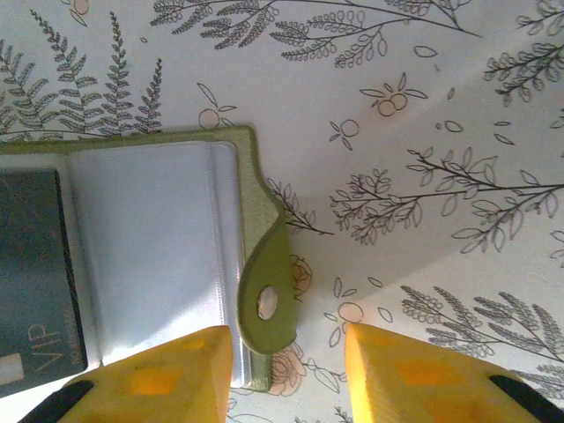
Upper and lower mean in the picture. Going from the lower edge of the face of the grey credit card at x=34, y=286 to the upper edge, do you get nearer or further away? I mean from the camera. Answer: nearer
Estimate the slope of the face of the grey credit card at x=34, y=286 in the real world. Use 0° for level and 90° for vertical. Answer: 50°
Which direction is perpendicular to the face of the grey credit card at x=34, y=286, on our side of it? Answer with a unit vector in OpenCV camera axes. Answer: x=0.51, y=0.09, z=-0.86
